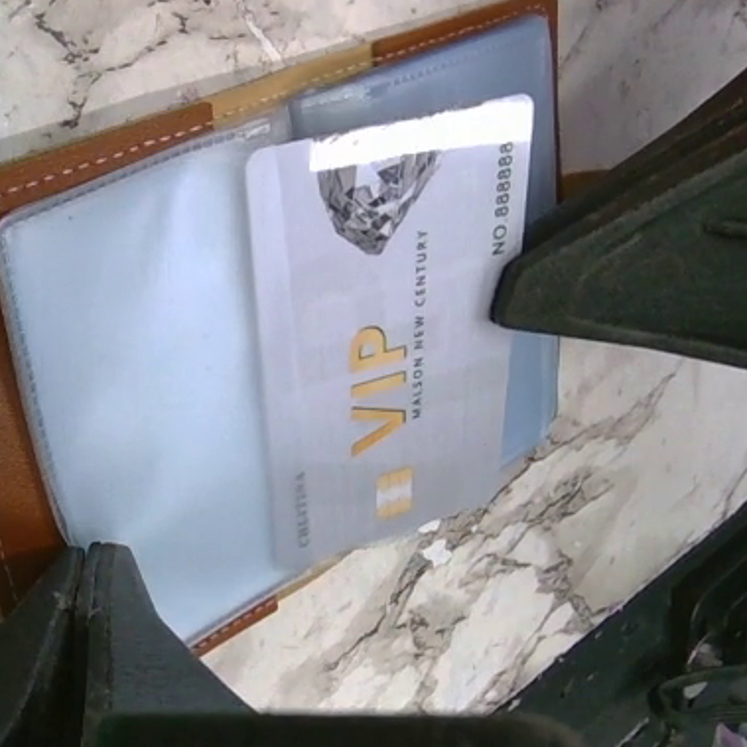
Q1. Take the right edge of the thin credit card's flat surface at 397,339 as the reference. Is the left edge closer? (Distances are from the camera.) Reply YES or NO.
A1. YES

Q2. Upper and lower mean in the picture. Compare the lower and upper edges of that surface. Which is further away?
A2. Lower

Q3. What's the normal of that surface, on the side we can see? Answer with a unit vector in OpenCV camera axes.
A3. x=0.56, y=0.34, z=-0.75

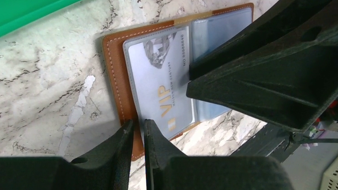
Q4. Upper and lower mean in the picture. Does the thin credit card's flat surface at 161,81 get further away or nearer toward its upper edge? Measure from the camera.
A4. Nearer

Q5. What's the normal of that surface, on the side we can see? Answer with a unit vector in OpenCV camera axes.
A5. x=0.64, y=0.25, z=-0.73

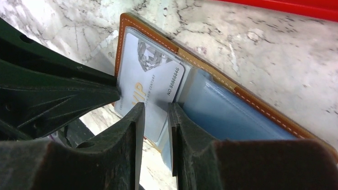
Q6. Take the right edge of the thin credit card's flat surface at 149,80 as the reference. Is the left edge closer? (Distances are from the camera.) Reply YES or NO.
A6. NO

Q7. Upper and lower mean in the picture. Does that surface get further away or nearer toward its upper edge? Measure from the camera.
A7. Nearer

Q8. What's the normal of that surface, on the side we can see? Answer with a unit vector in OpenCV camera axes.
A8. x=-0.58, y=0.37, z=-0.73

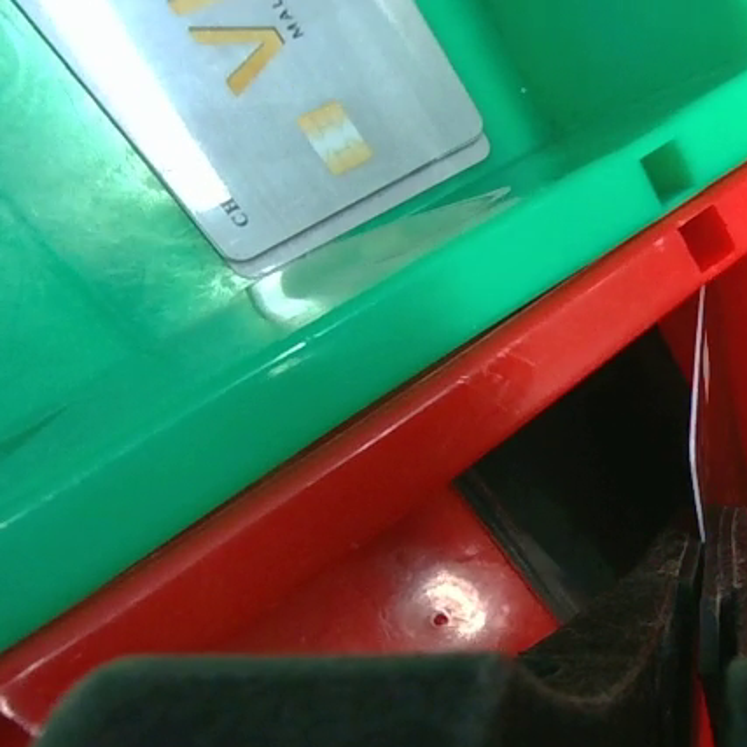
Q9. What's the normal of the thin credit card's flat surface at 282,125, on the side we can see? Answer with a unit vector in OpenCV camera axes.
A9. x=0.17, y=0.06, z=-0.98

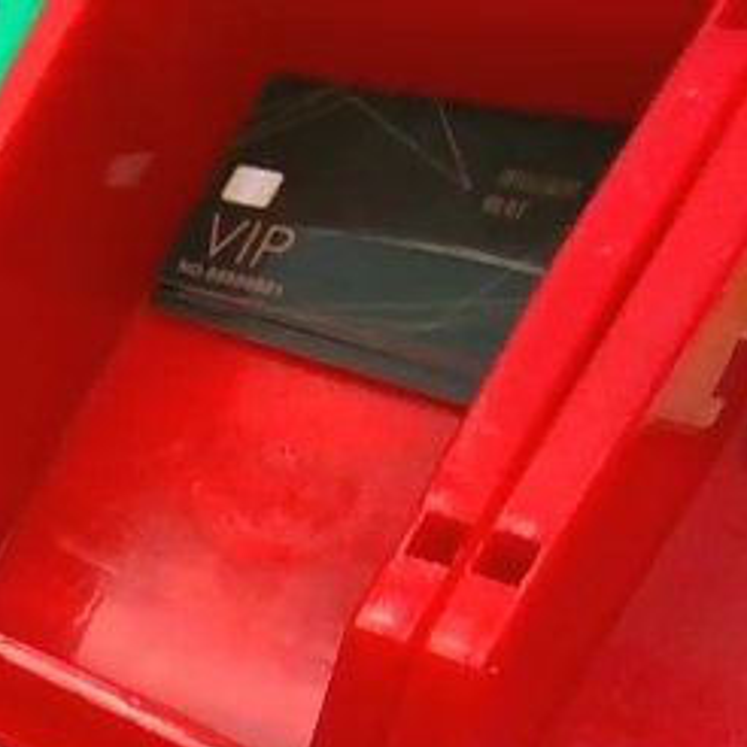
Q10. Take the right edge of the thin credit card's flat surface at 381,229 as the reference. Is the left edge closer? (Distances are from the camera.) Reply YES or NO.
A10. NO

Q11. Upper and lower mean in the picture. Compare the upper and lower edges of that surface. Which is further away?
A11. Upper

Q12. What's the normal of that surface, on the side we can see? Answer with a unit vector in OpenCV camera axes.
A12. x=-0.15, y=-0.43, z=-0.89

